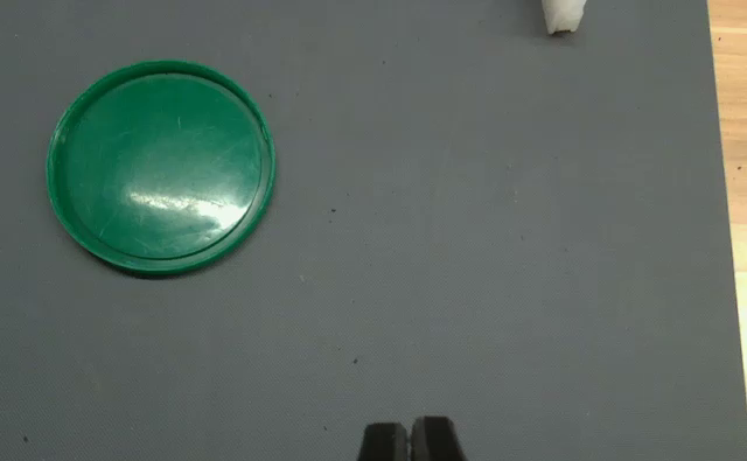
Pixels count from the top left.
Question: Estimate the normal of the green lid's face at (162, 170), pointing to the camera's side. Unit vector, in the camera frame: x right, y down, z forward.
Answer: [0.03, -0.34, -0.94]

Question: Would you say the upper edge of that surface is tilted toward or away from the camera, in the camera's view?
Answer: Away from the camera

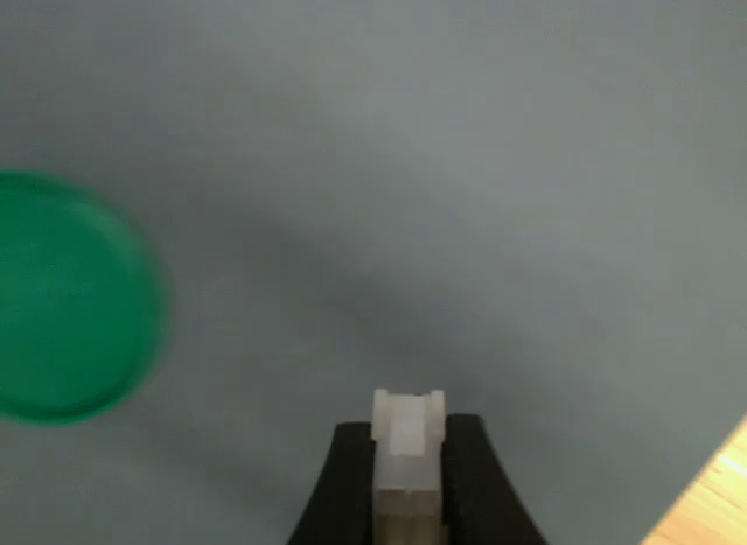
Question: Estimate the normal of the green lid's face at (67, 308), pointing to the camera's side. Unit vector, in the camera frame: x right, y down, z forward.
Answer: [-0.02, 0.24, -0.97]

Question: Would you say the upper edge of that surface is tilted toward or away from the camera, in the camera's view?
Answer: Toward the camera

